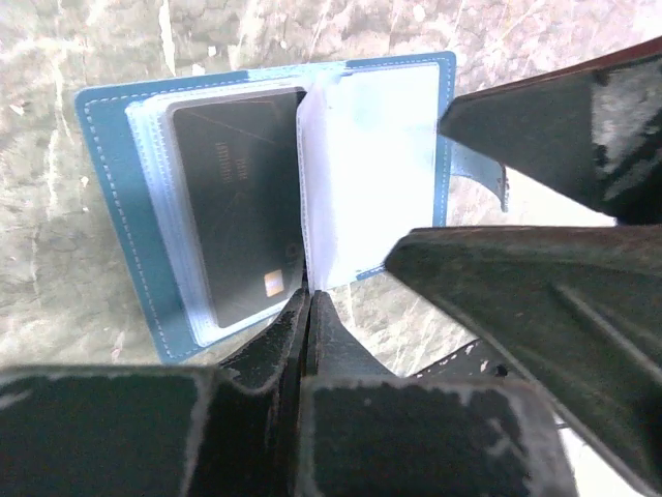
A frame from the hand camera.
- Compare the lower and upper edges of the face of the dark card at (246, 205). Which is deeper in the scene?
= The lower edge.
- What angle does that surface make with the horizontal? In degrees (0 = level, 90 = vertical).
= 3°.
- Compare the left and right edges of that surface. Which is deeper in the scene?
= The right edge.
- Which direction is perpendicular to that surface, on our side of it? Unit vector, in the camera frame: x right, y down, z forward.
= (0.56, 0.34, -0.76)
